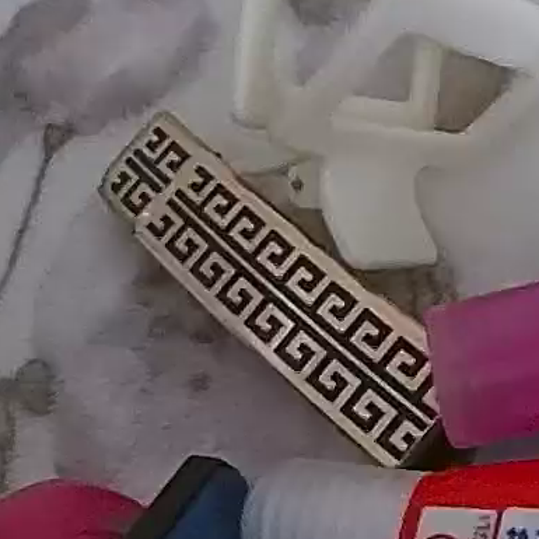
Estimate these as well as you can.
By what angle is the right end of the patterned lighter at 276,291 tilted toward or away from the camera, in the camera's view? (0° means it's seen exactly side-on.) toward by 32 degrees
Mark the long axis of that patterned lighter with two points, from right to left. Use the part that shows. 433,429 and 127,144
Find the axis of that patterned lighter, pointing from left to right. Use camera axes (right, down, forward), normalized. [0.63, 0.57, -0.52]
